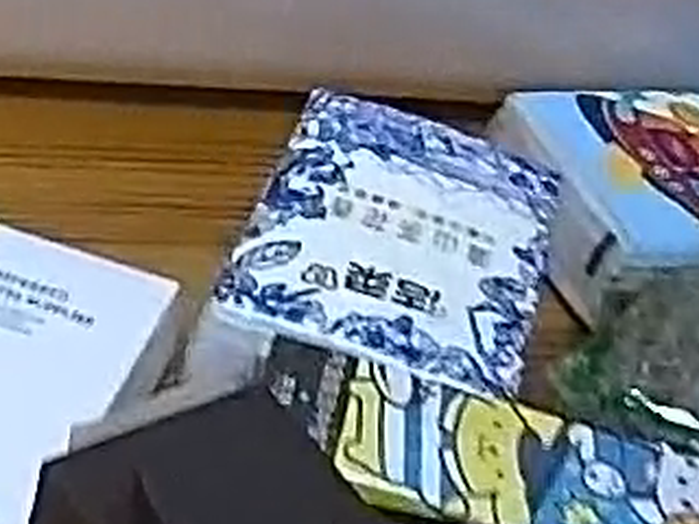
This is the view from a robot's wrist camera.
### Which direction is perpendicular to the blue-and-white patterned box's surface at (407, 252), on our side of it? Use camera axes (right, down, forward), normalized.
x=0.23, y=-0.75, z=-0.62

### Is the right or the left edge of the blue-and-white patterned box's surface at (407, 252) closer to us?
the left edge

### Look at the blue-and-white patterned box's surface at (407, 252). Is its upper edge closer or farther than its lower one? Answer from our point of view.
farther

